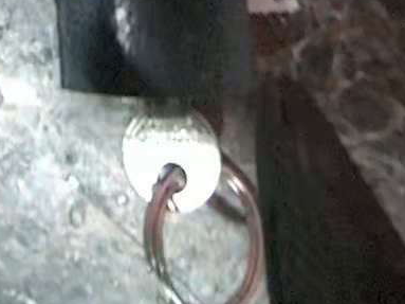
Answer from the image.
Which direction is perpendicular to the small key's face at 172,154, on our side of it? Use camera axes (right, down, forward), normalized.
[-0.04, 0.46, -0.89]
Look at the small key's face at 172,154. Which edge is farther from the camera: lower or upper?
The lower edge
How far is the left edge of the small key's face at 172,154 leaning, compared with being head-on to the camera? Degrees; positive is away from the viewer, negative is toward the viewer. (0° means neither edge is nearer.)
5
